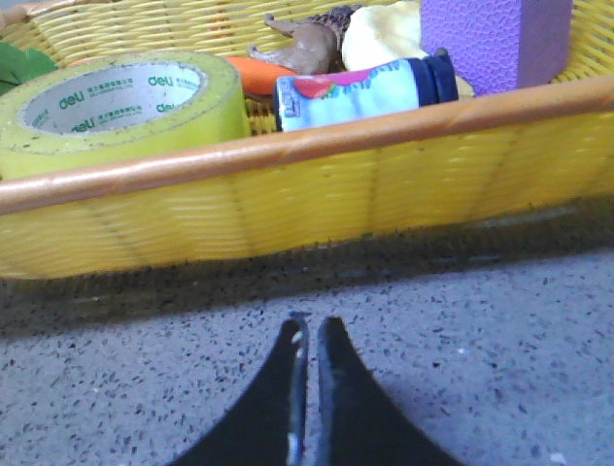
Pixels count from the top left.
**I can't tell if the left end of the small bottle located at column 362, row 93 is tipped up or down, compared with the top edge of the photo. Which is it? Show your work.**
Ends: left column 274, row 110; right column 456, row 75
Result: Down

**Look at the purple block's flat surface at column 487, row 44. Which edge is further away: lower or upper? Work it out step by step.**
Normal (right, down, forward): [-0.71, 0.50, -0.49]
Result: Lower

